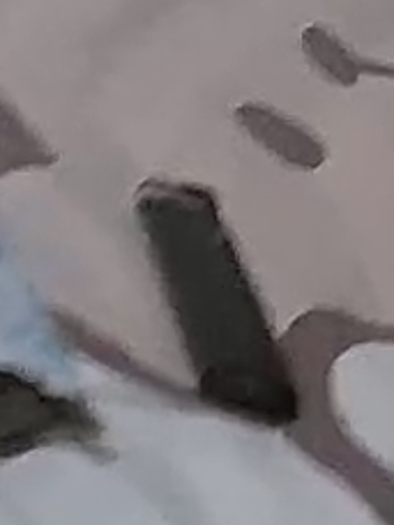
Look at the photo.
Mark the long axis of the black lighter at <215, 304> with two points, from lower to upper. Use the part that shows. <265, 433> and <161, 177>
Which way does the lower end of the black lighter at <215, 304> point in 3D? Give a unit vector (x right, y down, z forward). (0.20, 0.50, -0.84)
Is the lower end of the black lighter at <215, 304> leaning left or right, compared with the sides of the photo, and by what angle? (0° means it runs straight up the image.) 22 degrees right
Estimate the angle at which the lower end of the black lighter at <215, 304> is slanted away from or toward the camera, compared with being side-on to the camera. 56 degrees toward
